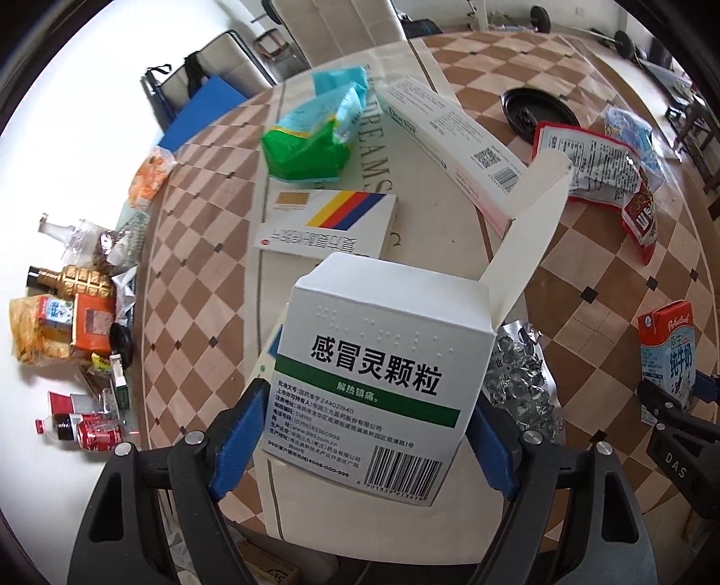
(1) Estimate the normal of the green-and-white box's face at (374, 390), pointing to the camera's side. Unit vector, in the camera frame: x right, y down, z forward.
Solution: x=-0.26, y=-0.09, z=-0.96
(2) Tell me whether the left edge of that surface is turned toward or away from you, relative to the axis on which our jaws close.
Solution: Away from me.
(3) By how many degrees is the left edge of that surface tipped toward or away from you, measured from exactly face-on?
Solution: Away from me by 13°.
